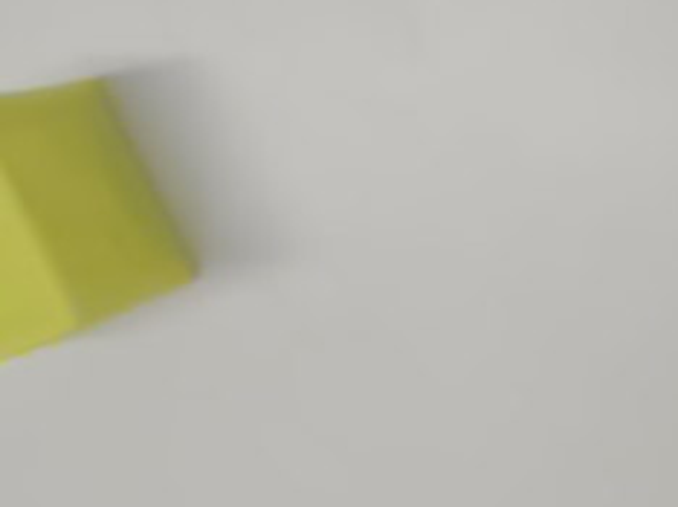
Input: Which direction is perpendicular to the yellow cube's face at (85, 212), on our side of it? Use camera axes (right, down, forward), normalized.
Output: x=0.82, y=-0.36, z=-0.44
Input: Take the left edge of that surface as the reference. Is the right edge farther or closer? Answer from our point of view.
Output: Farther.
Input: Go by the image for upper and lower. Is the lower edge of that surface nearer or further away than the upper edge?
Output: Nearer.
